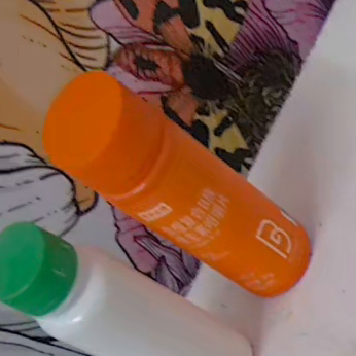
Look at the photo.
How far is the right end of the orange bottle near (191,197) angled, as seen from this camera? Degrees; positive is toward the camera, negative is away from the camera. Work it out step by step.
Ends: right (301,276); left (54,100)
Axis, left to right (right, down, forward): x=0.72, y=0.50, z=0.48
Result: -30
